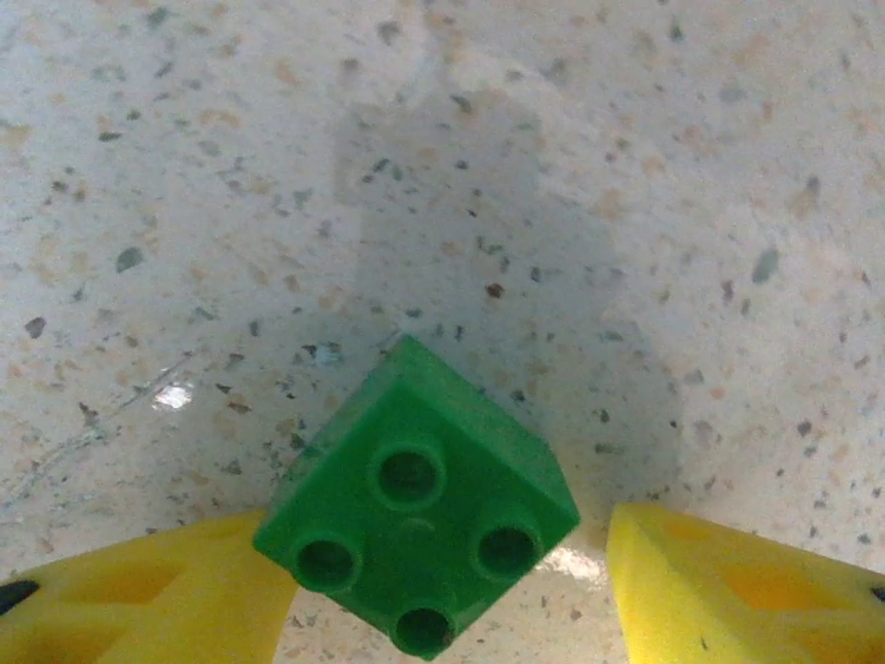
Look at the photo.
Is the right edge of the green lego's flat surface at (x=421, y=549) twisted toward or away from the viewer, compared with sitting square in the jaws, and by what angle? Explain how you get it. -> Normal (right, down, forward): [-0.01, 0.26, -0.96]
Line between the fingertips: [1.00, 0.00, -0.02]
Result: 1 deg away
